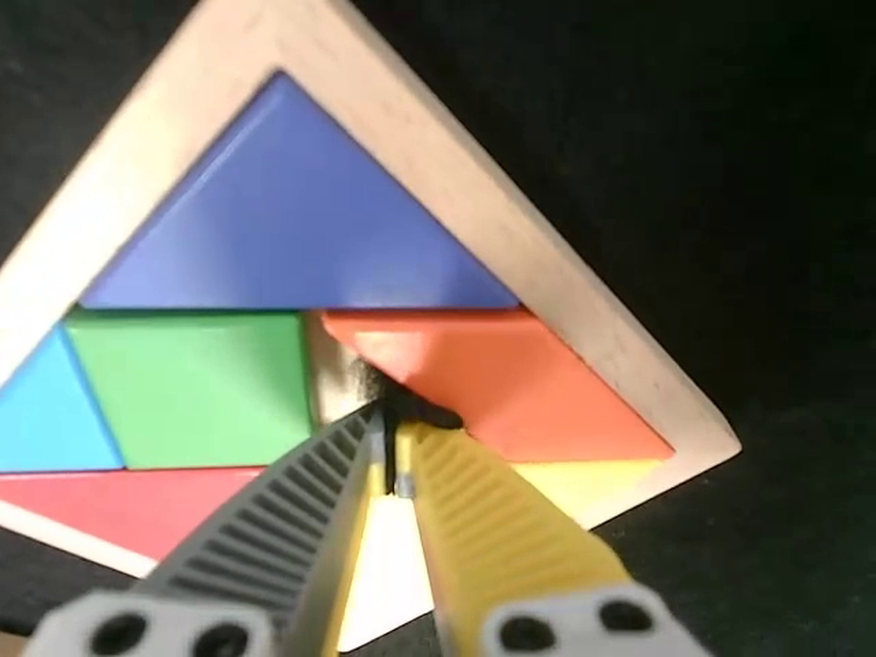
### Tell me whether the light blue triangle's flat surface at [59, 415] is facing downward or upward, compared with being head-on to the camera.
down

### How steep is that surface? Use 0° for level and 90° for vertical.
0°

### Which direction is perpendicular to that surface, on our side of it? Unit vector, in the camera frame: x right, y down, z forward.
(0.07, 0.65, -0.75)

